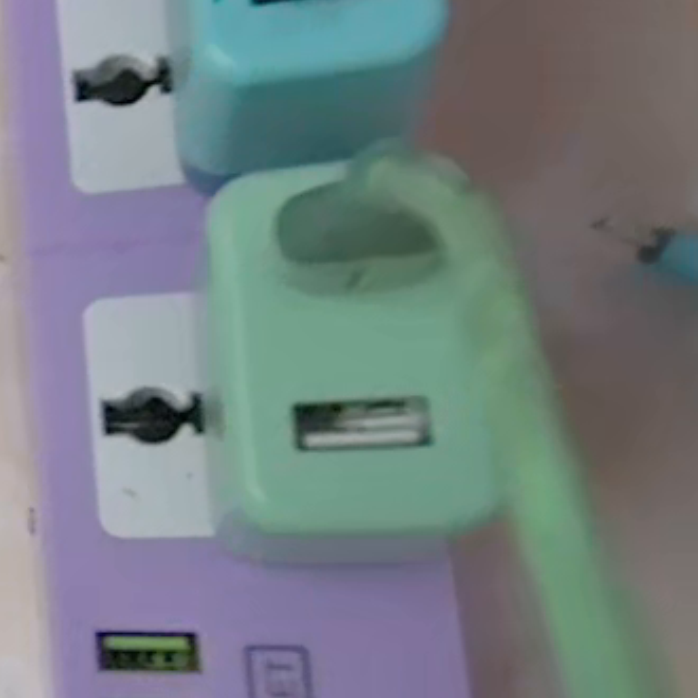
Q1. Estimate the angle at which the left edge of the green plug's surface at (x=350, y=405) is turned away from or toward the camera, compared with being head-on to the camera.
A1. toward the camera by 5°

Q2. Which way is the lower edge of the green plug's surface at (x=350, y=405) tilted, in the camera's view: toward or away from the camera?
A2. toward the camera

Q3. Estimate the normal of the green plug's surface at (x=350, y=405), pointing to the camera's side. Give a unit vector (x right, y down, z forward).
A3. x=0.09, y=-0.18, z=-0.98

